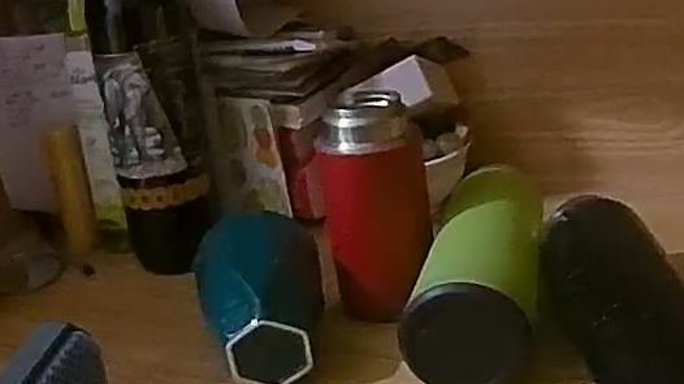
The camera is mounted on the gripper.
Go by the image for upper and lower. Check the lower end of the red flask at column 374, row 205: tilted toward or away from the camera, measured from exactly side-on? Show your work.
Ends: lower column 383, row 321; upper column 365, row 89
Axis, upper to lower (right, down, forward): (0.08, 0.95, 0.29)
Result: Away from the camera.

